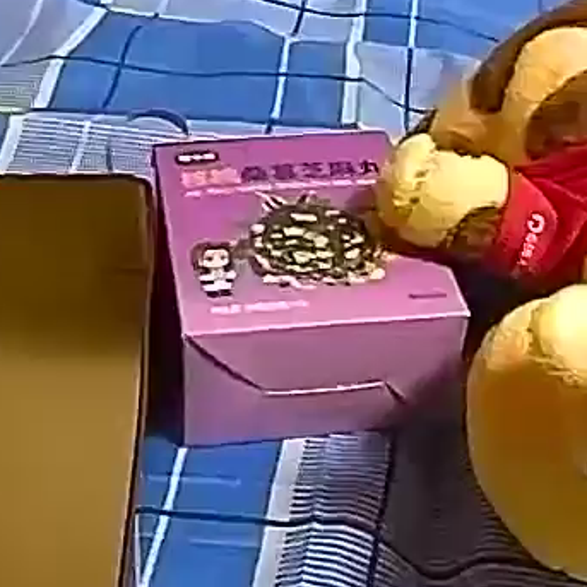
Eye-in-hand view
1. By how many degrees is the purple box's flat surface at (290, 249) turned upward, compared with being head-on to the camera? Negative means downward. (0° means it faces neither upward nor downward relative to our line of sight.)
50
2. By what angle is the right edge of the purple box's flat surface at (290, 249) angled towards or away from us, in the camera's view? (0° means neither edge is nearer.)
4° away from us.
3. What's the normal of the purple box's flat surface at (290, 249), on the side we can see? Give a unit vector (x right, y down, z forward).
x=0.05, y=-0.74, z=-0.67
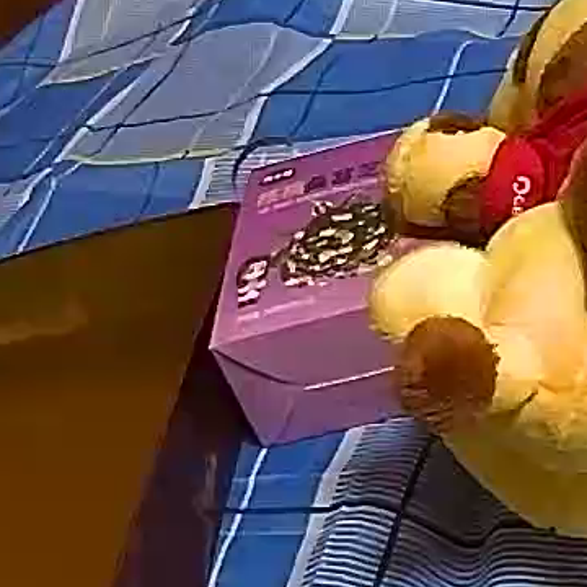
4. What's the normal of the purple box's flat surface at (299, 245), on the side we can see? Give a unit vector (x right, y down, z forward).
x=-0.37, y=-0.73, z=-0.58
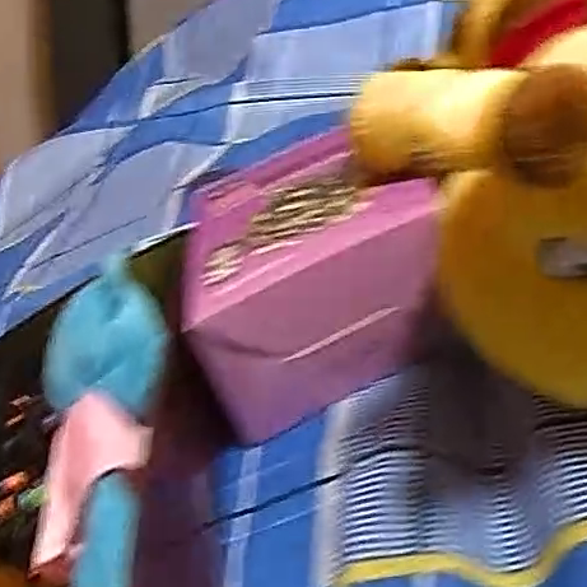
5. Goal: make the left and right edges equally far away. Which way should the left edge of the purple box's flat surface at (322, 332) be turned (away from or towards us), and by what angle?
Turn it 9° away from us.
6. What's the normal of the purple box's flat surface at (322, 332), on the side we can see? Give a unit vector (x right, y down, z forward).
x=0.10, y=0.43, z=-0.90
